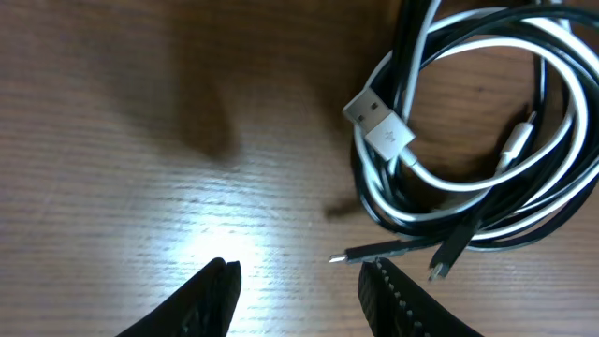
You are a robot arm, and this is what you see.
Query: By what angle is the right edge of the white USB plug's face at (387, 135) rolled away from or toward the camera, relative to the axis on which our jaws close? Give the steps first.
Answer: Normal (right, down, forward): x=0.02, y=0.31, z=-0.95
Line between the fingertips: x=1.00, y=0.01, z=-0.01
Result: 2 degrees away
